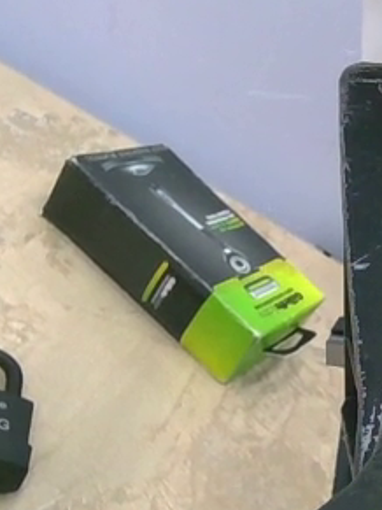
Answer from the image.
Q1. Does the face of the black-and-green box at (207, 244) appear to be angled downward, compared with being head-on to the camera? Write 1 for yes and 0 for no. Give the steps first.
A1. Normal (right, down, forward): (0.42, -0.71, -0.57)
Result: 0

